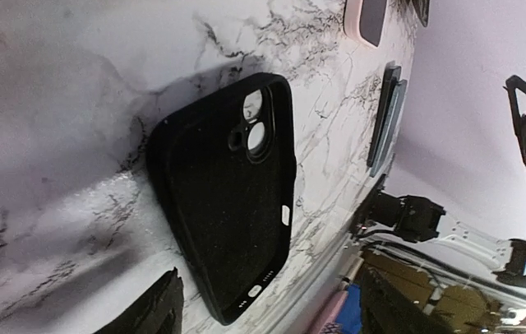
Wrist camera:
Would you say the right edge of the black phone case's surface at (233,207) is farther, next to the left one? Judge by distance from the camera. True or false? True
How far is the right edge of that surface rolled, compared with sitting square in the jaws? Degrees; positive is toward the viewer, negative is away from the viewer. -55
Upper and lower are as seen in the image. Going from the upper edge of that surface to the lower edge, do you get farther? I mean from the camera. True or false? True
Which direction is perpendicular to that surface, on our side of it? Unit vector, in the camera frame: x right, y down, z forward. [0.81, 0.30, -0.50]
